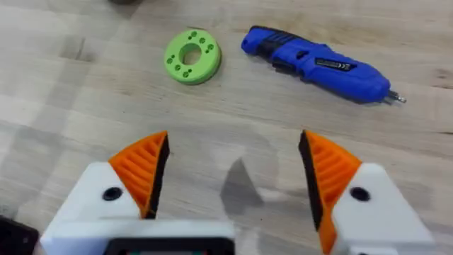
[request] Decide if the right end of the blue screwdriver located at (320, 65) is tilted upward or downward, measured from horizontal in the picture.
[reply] downward
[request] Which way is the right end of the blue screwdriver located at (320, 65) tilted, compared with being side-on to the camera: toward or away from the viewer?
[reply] toward the viewer
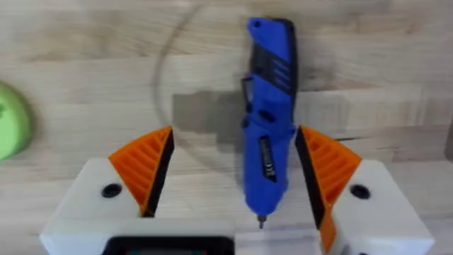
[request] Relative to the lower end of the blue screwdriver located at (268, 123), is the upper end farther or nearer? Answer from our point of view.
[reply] nearer
